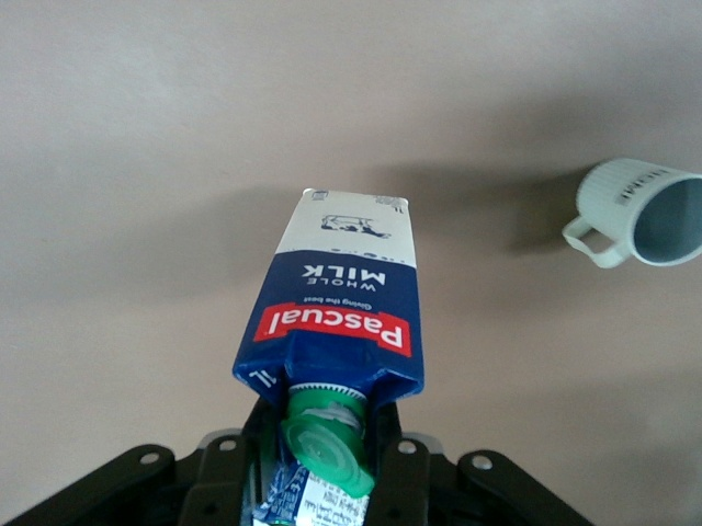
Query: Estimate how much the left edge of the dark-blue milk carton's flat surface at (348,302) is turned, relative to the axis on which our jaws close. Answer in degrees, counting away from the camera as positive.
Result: -3
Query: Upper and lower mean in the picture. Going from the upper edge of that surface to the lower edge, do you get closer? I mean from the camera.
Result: Yep.
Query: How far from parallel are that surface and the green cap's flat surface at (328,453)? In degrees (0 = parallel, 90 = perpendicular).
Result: 77 degrees.
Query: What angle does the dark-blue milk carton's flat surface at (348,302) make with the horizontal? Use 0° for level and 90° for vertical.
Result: 80 degrees.
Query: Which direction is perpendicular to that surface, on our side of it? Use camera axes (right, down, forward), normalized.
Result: (0.03, -0.83, -0.55)
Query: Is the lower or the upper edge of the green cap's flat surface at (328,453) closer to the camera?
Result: Upper.
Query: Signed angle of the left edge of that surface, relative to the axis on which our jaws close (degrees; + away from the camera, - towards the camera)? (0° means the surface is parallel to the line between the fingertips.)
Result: 21
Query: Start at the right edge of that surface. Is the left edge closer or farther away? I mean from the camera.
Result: Farther away.
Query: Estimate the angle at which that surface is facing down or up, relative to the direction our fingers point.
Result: 13 degrees down.
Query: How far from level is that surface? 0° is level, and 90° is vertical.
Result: 23 degrees.
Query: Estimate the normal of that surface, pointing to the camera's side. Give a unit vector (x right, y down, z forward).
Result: (-0.36, 0.29, -0.88)
